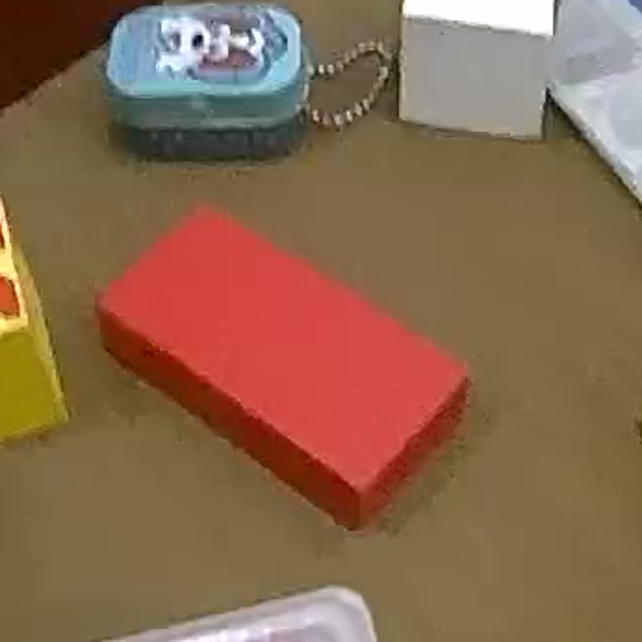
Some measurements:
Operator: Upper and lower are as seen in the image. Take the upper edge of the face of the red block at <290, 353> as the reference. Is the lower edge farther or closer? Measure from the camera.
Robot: Closer.
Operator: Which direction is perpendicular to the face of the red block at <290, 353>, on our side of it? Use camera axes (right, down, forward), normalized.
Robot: (-0.02, -0.49, -0.87)
